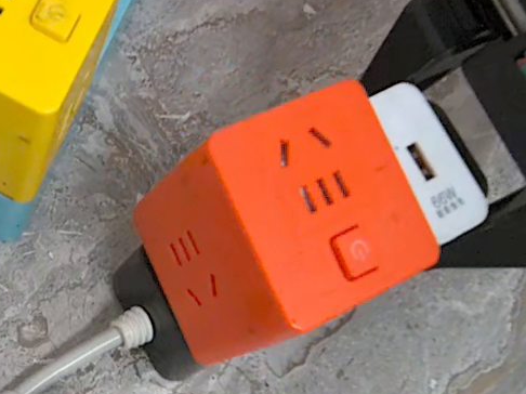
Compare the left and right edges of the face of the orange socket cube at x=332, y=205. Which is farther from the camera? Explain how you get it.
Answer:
Normal (right, down, forward): (0.45, -0.33, -0.83)
Result: Right.
